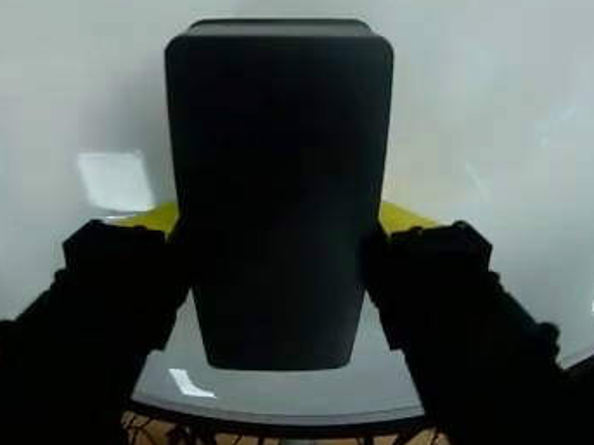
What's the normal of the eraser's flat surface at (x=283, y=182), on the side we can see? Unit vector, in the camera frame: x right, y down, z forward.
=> (0.03, 0.55, -0.83)
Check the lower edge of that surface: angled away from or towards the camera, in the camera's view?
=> away
